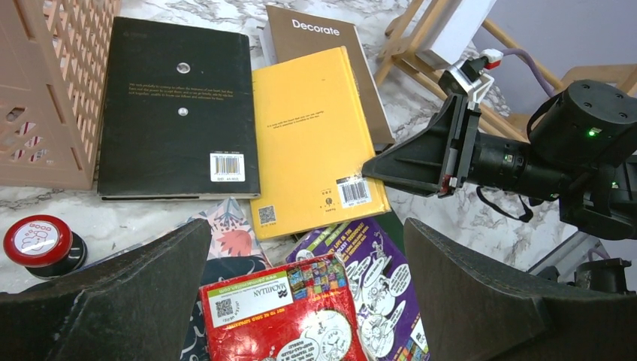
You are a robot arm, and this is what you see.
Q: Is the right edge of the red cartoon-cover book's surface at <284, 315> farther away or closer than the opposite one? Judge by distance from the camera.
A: farther away
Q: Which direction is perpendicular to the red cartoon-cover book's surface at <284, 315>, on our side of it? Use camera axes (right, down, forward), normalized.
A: [0.38, -0.30, -0.87]
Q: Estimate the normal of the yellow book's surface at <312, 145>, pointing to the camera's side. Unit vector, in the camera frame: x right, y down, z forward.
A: [-0.13, -0.27, -0.95]
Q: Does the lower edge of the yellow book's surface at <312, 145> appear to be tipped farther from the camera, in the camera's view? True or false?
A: false
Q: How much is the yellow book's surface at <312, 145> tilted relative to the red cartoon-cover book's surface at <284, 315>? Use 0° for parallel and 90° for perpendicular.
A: 30°
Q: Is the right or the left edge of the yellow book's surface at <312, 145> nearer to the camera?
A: the right edge
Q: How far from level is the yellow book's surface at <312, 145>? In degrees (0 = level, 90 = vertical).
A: 30°
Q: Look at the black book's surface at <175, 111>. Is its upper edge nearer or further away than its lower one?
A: further away
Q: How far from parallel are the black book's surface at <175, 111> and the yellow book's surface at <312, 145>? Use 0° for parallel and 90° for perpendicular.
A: 33°
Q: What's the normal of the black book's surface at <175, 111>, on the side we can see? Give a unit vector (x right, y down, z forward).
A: [0.41, -0.37, -0.83]
